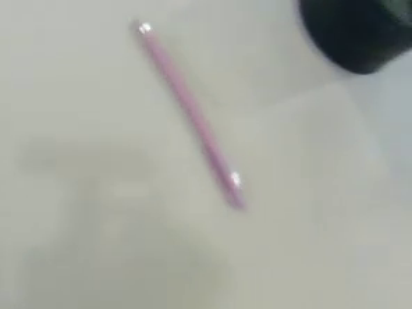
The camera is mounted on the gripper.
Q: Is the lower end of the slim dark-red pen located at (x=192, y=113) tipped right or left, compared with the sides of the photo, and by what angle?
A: 29 degrees right
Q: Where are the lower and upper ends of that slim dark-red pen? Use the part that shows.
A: (x=241, y=209) and (x=136, y=22)
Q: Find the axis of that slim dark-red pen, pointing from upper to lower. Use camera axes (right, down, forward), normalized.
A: [0.45, 0.89, -0.05]
